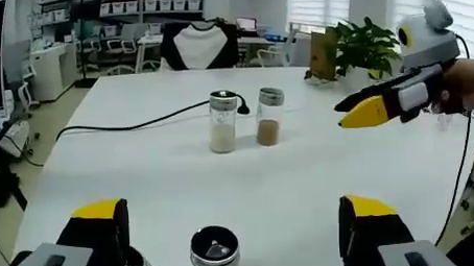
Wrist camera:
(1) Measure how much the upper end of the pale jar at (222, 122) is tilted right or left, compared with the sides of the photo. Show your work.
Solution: Ends: upper (223, 91); lower (222, 152)
Result: Right by 1 deg
